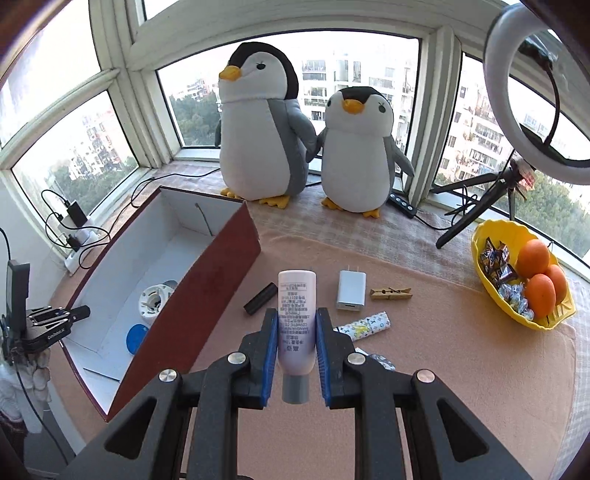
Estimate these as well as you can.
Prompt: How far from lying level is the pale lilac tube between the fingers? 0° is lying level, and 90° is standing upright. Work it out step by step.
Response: Ends: lower [297, 404]; upper [295, 269]
Axis, upper to lower (right, down, forward): (0.01, 0.97, -0.26)
Up: (-0.08, -0.65, -0.76)
Result: 26 deg

